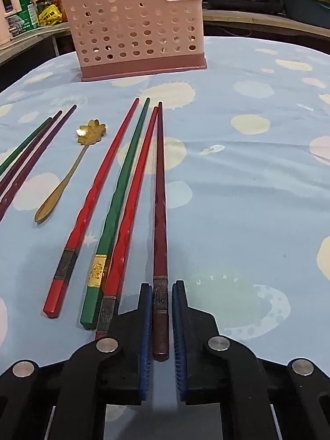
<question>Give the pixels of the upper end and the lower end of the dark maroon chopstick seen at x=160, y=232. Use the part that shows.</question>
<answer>x=160, y=102 and x=160, y=361</answer>
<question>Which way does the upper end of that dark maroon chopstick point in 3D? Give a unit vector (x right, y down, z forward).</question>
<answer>x=-0.01, y=-0.76, z=0.65</answer>
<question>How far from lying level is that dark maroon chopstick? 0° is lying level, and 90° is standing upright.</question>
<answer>0°</answer>
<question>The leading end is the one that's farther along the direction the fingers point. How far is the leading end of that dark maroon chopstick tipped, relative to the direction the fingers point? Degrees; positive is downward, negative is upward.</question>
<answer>-35</answer>
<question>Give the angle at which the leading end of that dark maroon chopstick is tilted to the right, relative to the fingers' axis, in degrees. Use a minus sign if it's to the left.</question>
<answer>-1</answer>
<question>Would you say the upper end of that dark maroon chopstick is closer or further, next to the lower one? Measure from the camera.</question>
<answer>further</answer>
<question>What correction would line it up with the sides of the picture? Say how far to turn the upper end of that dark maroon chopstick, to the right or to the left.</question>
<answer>0°</answer>
